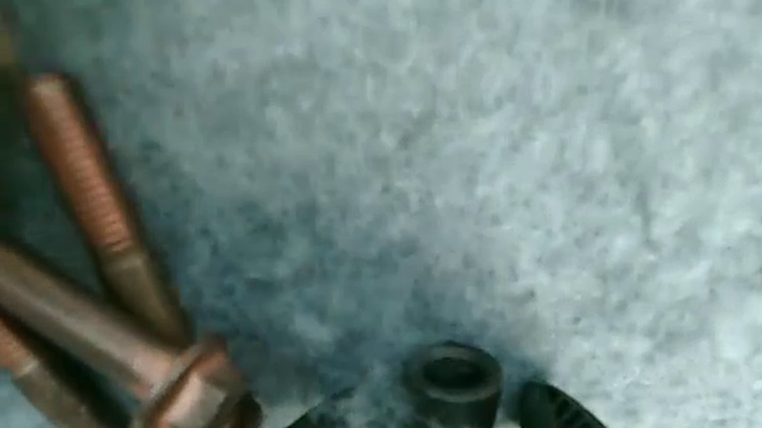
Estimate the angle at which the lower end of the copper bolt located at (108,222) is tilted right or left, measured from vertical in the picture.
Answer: Right by 27°
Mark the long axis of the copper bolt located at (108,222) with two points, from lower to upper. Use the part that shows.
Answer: (174,350) and (35,77)
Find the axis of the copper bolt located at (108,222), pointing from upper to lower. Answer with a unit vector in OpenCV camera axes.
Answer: (0.31, 0.92, 0.22)
